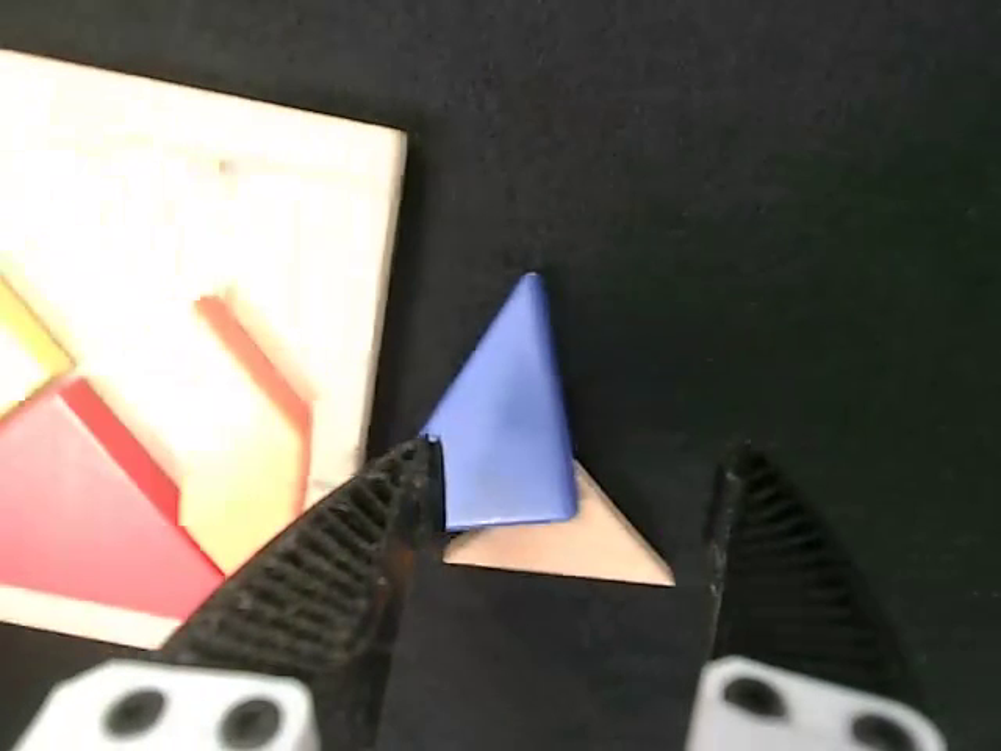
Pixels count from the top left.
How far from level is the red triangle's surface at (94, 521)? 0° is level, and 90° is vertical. 1 degree.
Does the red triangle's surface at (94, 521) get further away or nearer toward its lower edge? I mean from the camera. Further away.
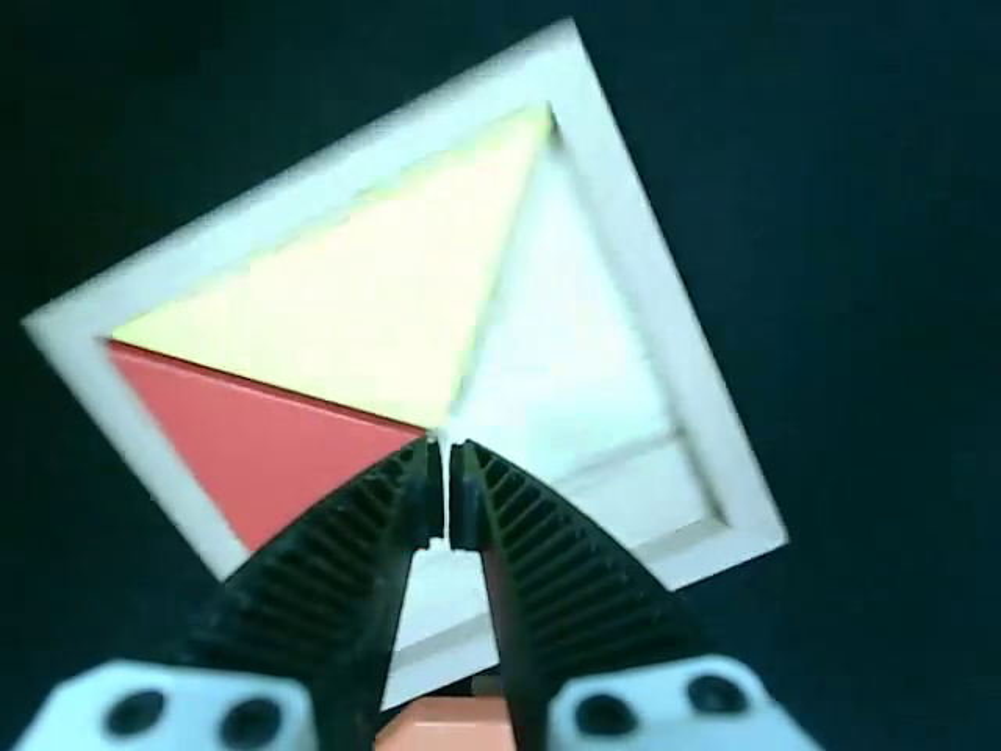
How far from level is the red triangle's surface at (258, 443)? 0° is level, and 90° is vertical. 1 degree.
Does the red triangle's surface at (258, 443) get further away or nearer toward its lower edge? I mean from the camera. Further away.
